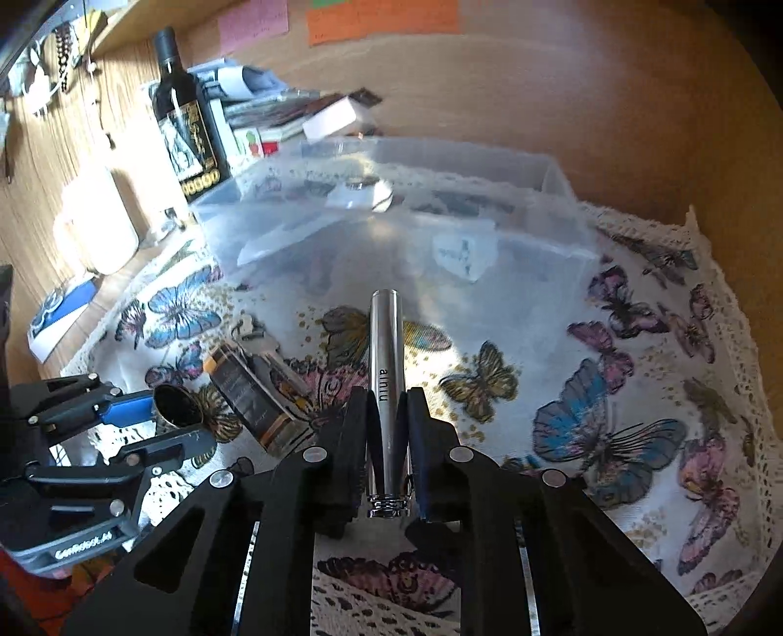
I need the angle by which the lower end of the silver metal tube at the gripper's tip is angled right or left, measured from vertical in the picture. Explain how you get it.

Ends: lower [393, 516]; upper [383, 289]
Result: 2 degrees right

